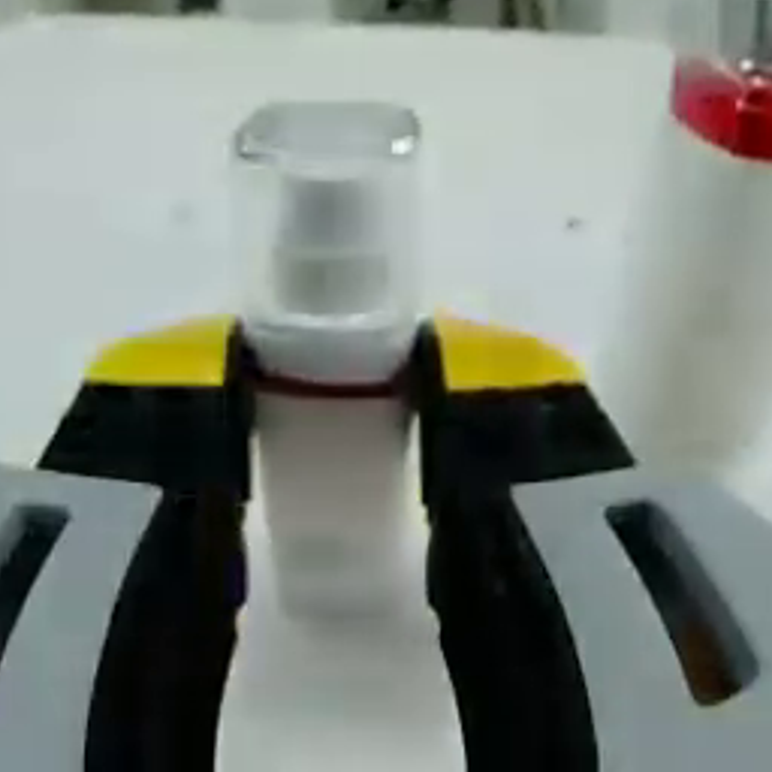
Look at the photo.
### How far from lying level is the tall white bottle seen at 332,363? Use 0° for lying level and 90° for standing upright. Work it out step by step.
Ends: lower 335,616; upper 330,104
Axis, upper to lower (right, down, forward): [-0.02, 0.80, 0.59]
Up: [0.05, -0.74, -0.67]
Result: 84°.

